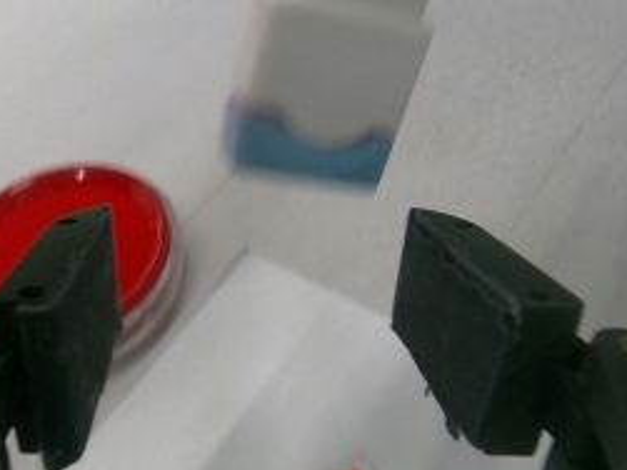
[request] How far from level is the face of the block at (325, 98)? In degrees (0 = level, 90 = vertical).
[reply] 73 deg
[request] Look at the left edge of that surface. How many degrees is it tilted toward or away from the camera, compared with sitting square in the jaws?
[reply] toward by 6 deg
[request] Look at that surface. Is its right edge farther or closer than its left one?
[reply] farther
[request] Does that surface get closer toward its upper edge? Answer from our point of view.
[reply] yes
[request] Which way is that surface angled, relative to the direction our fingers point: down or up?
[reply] down
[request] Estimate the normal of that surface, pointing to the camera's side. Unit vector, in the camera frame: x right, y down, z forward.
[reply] x=0.24, y=0.50, z=-0.83
